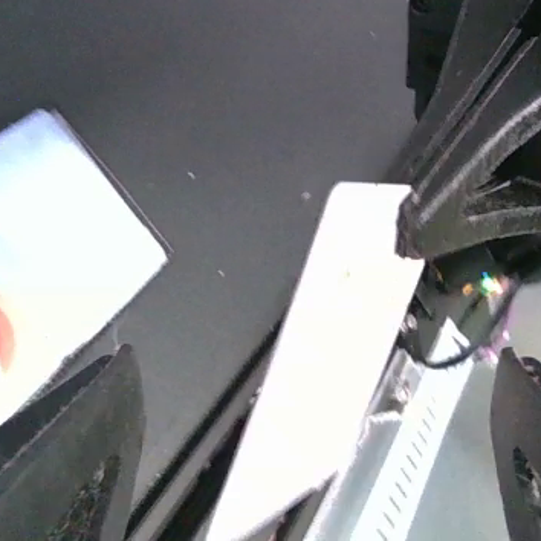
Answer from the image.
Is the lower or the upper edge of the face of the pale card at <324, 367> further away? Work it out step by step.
Normal (right, down, forward): x=0.72, y=0.45, z=-0.53
Result: the lower edge
